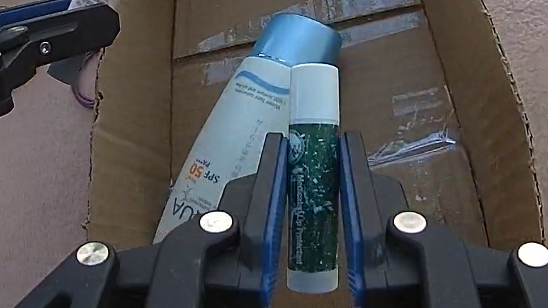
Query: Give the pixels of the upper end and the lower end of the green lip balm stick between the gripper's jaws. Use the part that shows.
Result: column 311, row 63 and column 314, row 293
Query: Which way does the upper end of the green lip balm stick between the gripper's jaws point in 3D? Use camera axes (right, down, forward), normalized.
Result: (0.01, -1.00, 0.06)
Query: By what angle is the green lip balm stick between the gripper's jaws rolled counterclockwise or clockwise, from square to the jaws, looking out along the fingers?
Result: Counterclockwise by 1 degree
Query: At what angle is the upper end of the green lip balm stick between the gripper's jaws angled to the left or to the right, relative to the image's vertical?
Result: To the left by 1 degree
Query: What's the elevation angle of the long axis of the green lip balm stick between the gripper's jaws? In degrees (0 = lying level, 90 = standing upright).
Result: 10 degrees
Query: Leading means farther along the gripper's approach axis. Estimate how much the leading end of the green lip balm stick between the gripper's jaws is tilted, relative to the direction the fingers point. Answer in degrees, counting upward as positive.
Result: 56
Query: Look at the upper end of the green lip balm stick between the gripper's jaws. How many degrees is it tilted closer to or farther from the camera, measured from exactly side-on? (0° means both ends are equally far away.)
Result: 0 degrees
